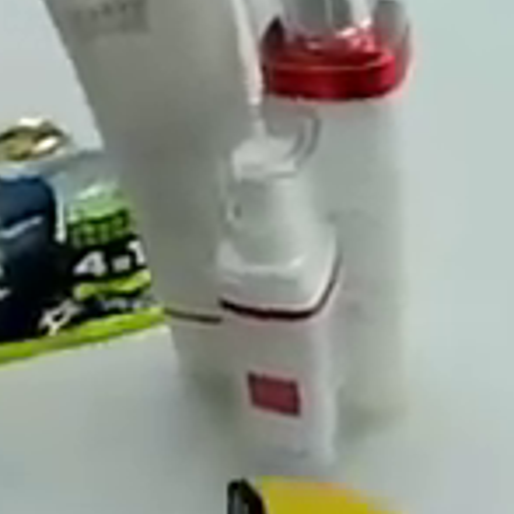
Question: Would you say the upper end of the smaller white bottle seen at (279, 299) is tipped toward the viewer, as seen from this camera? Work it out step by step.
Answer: Ends: upper (253, 131); lower (292, 468)
Axis, lower to upper (right, down, forward): x=-0.14, y=-0.82, z=-0.56
Result: Yes.

